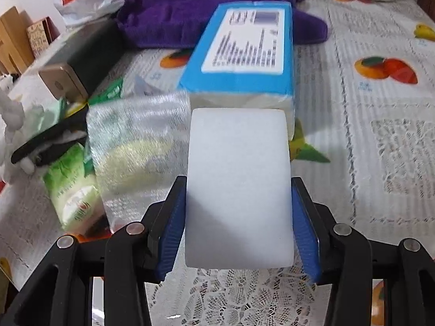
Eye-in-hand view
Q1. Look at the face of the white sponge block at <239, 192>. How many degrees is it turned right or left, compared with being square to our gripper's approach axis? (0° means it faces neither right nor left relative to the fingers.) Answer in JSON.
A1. {"direction": "none", "degrees": 0}

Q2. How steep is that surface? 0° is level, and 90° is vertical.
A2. 20°

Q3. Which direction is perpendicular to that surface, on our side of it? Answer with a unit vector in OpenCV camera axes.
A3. x=-0.08, y=-0.22, z=-0.97

